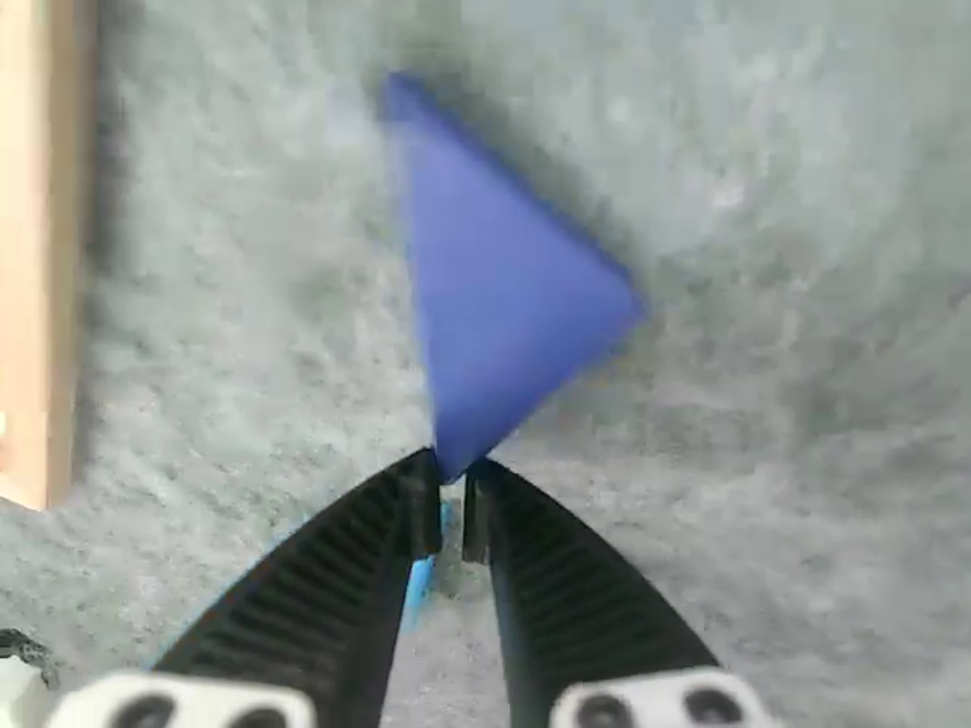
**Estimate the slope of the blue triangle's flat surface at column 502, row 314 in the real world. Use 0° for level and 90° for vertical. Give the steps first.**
Normal (right, down, forward): [-0.17, 0.52, -0.84]
Up: [-0.17, 0.58, -0.79]
Result: 4 degrees.

